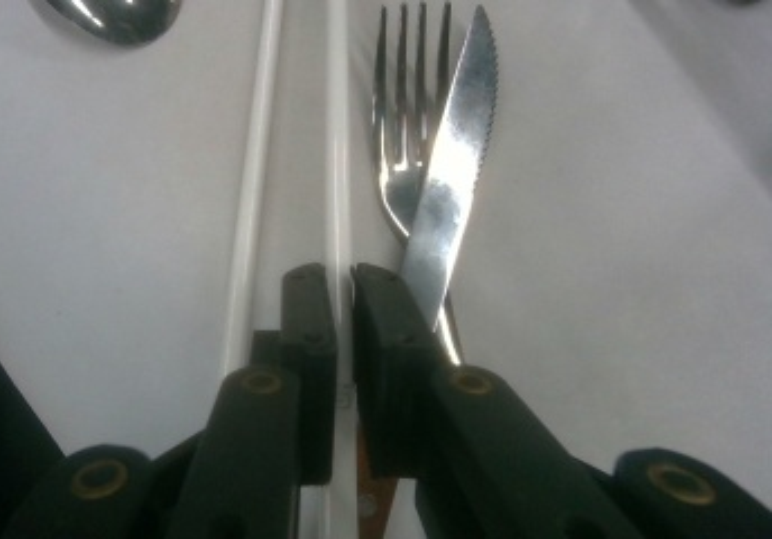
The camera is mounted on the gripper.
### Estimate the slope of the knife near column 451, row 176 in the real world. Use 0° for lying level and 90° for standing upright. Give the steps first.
Ends: upper column 493, row 6; lower column 414, row 322
Axis, lower to upper (right, down, forward): x=0.25, y=-0.96, z=0.10
Up: x=0.21, y=-0.07, z=-0.98
Result: 1 deg

